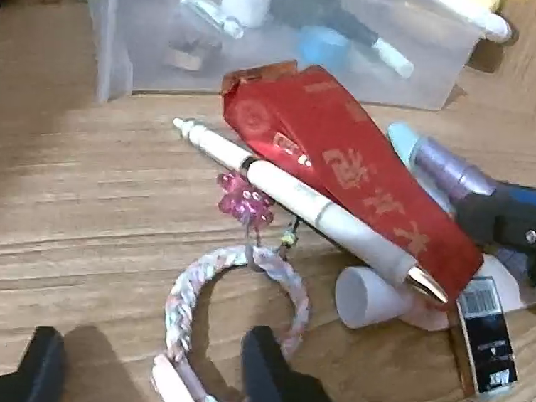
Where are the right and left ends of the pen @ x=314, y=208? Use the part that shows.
x=447, y=304 and x=173, y=120
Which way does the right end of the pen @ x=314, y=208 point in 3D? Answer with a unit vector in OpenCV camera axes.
(0.70, 0.47, -0.53)
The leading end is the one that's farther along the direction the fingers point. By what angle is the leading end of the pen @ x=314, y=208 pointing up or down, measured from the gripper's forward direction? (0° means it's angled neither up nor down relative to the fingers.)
Up by 22 degrees.
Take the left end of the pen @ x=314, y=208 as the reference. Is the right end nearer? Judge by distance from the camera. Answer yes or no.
Yes.
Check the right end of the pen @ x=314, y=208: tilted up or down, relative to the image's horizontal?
Down.
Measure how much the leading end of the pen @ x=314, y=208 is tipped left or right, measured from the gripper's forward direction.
Left by 35 degrees.
